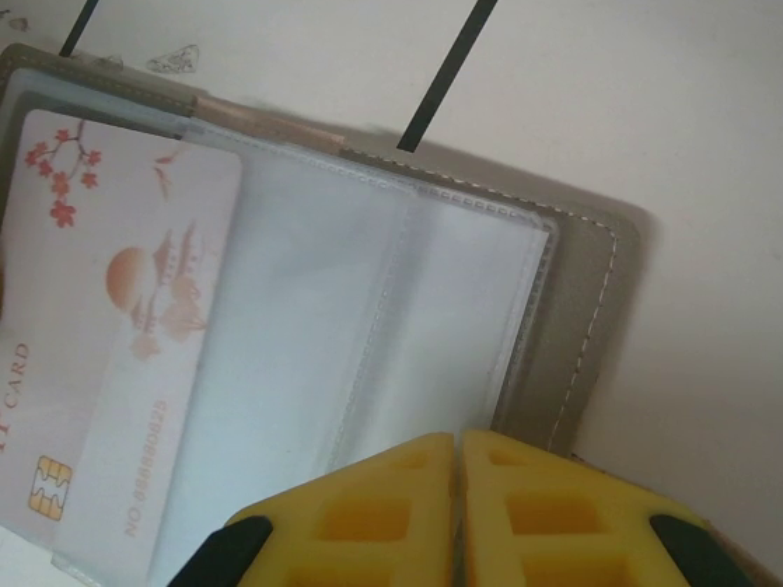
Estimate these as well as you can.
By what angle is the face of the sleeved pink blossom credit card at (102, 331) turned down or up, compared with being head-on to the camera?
Down by 3 degrees
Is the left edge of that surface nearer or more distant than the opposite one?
More distant
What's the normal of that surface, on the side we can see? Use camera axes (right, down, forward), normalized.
(-0.32, 0.00, -0.95)
